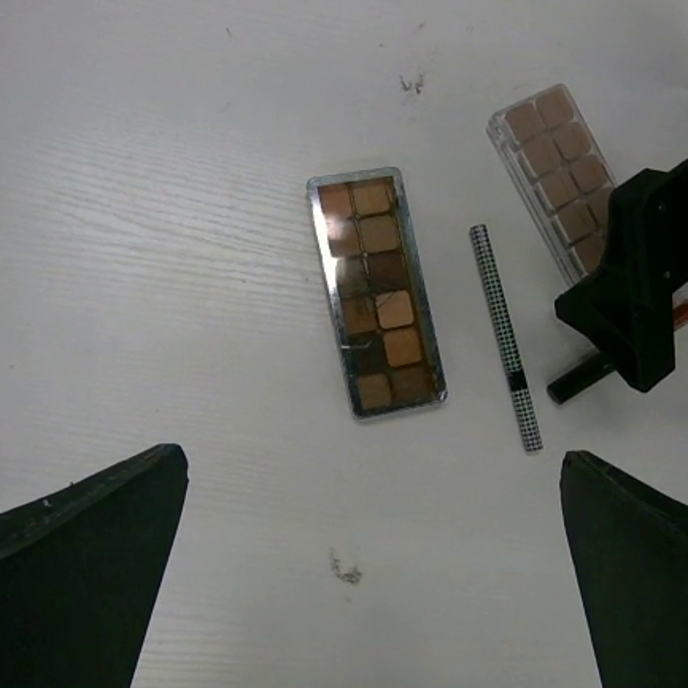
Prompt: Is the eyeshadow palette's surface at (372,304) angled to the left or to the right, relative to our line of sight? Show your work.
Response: Normal (right, down, forward): (0.10, -0.13, -0.99)
Result: To the right

